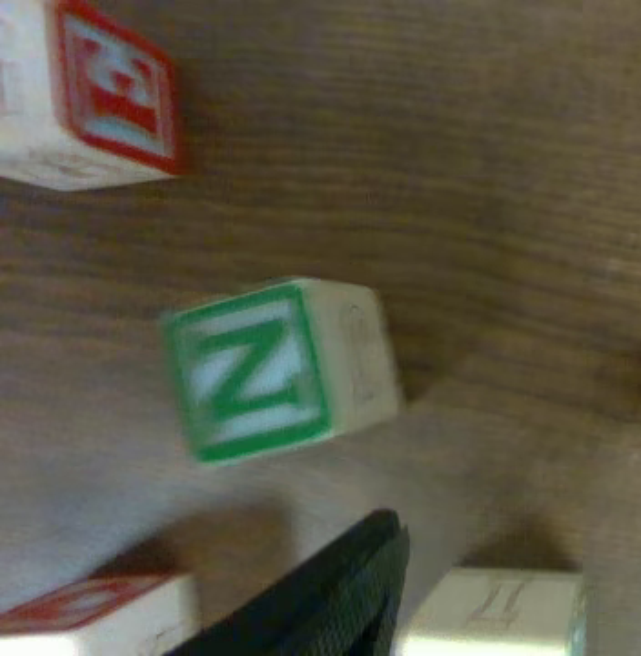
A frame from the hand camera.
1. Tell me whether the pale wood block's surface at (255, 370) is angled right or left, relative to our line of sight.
left
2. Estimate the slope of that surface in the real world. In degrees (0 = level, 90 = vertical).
1 degree
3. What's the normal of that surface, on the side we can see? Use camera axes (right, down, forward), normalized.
x=-0.47, y=-0.03, z=-0.88
